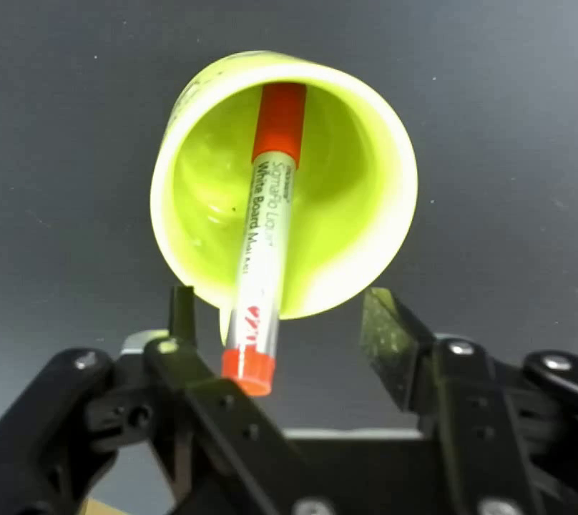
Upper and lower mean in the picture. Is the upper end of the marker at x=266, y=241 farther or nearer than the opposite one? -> Farther
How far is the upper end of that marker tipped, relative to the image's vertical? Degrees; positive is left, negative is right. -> -7
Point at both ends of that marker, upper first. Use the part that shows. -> x=286, y=82 and x=246, y=394
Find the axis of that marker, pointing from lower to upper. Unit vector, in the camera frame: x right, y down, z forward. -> (0.09, -0.87, 0.49)
